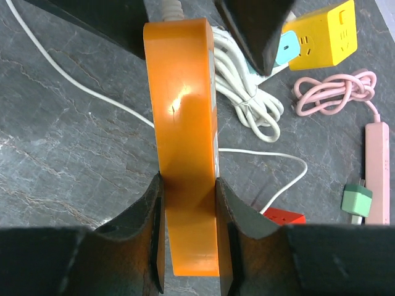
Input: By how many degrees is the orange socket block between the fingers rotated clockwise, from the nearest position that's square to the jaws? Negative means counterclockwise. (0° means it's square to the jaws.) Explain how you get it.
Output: Ends: upper 176,20; lower 195,278
Axis, lower to upper (right, down, forward): [-0.05, -0.95, -0.31]
Fingers: [-0.01, -0.76, 0.65]
Result: -3
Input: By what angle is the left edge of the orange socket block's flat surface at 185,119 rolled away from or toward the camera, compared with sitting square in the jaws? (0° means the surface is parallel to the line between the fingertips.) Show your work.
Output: Normal (right, down, forward): [-0.08, 0.30, -0.95]
Line between the fingertips: [1.00, -0.01, 0.01]
Result: Away by 5°.
